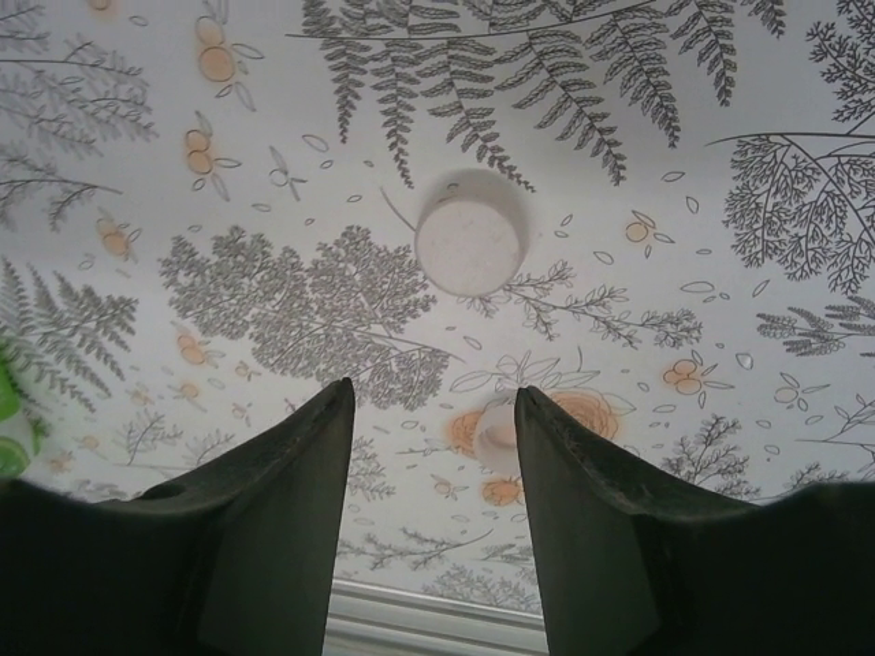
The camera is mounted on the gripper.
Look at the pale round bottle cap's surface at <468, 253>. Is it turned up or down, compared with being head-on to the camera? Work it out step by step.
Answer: Normal (right, down, forward): x=-0.15, y=0.51, z=-0.85
Result: Down.
